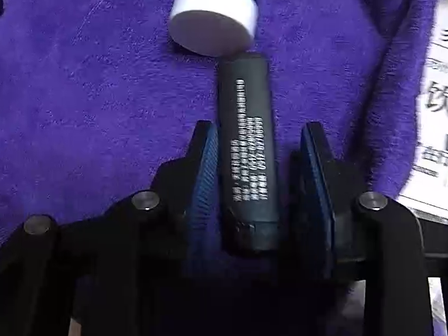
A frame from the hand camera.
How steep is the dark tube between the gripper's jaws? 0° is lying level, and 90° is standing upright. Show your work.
Ends: upper 240,52; lower 255,255
Axis, lower to upper (right, down, forward): x=-0.04, y=-0.97, z=0.22
Up: x=-0.13, y=-0.22, z=-0.97
Result: 0°
